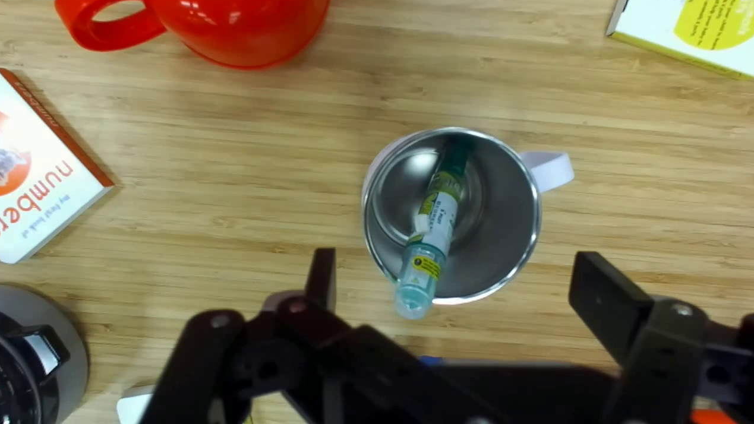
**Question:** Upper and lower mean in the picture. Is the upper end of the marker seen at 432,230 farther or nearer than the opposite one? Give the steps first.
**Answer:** Ends: upper 458,142; lower 407,318
Axis, lower to upper (right, down, forward): [0.28, -0.64, 0.71]
Result: farther

